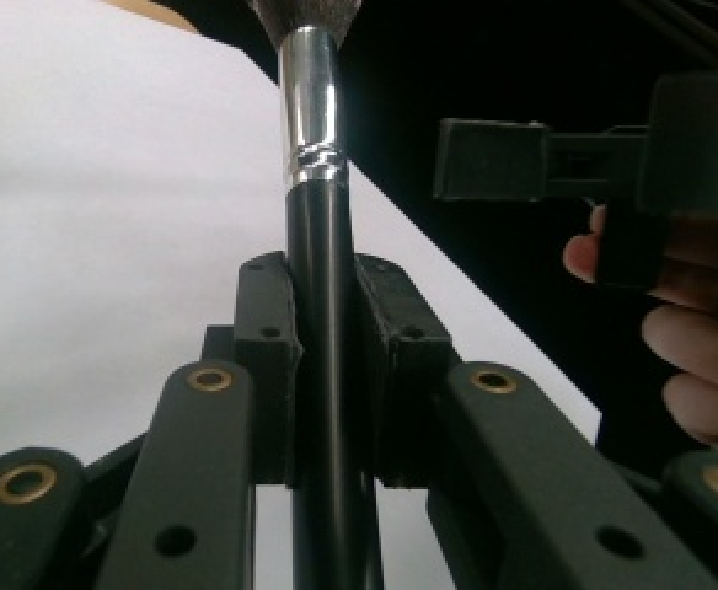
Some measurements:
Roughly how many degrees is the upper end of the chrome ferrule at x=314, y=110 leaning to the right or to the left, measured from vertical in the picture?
left by 3 degrees
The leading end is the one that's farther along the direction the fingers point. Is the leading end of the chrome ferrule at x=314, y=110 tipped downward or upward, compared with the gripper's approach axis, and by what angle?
up by 45 degrees
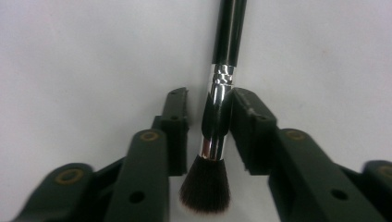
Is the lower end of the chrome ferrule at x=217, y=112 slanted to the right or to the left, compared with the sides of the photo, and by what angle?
left by 9 degrees
